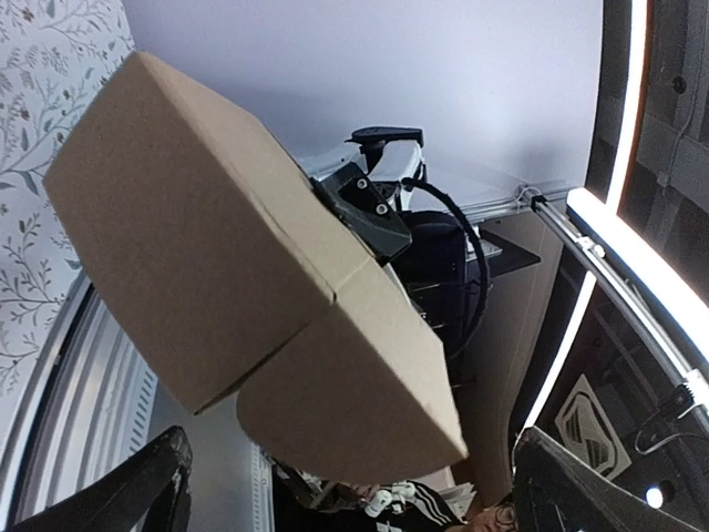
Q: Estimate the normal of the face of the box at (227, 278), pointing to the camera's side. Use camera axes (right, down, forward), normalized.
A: (-0.17, 0.10, -0.98)
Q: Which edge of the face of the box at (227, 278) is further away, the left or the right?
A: left
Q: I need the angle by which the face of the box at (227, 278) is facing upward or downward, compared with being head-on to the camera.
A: down by 9°
